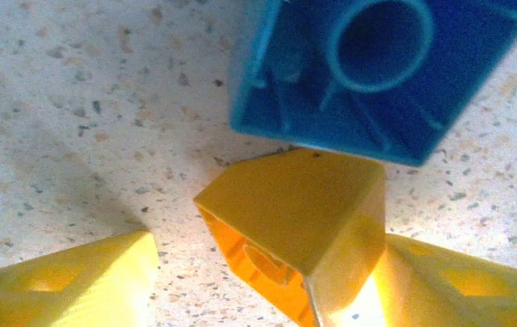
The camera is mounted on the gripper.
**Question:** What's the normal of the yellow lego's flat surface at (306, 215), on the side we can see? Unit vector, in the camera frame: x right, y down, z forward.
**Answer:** (-0.19, -0.63, -0.75)

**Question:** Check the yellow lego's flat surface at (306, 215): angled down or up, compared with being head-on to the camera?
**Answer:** Up

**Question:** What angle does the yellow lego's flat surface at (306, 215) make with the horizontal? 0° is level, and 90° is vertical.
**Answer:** 82°

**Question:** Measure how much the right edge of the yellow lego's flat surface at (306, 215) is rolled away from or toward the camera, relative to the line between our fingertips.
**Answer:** Toward by 10°

